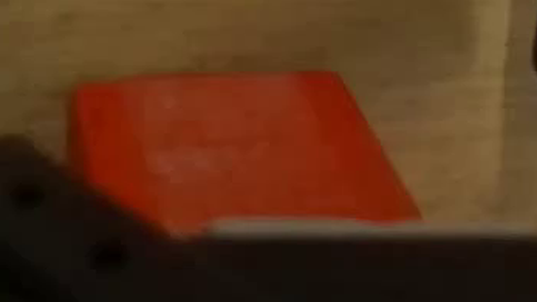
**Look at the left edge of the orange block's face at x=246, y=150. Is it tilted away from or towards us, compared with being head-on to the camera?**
towards us

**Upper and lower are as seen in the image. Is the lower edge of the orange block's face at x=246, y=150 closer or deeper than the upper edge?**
closer

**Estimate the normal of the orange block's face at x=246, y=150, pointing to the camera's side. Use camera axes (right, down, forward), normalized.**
[0.10, -0.83, -0.55]

